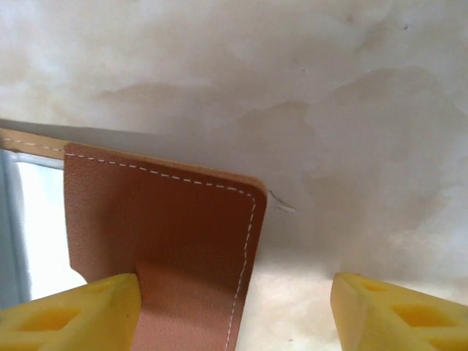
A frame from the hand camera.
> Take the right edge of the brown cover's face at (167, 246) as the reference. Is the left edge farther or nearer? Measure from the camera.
farther
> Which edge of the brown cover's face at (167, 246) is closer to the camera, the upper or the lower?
the upper edge
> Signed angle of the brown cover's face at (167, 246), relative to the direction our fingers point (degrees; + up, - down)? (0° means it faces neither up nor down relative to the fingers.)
5
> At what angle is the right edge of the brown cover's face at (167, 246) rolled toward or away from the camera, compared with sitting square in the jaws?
toward the camera by 6 degrees
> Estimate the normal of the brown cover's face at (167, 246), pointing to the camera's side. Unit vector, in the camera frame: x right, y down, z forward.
(-0.10, 0.34, -0.94)
